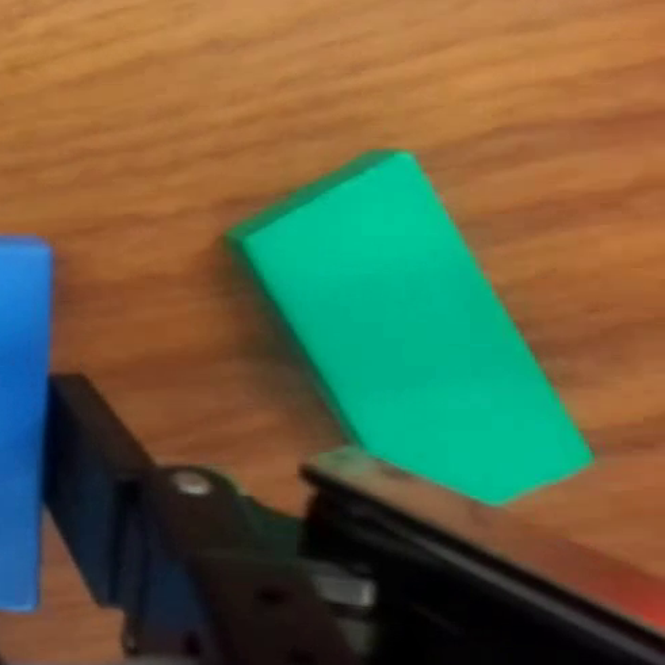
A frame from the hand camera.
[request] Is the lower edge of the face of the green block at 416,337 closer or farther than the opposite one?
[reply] Farther
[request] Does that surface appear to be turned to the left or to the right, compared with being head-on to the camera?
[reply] To the right
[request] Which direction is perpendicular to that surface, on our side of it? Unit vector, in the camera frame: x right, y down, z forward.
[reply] (0.28, 0.18, -0.94)
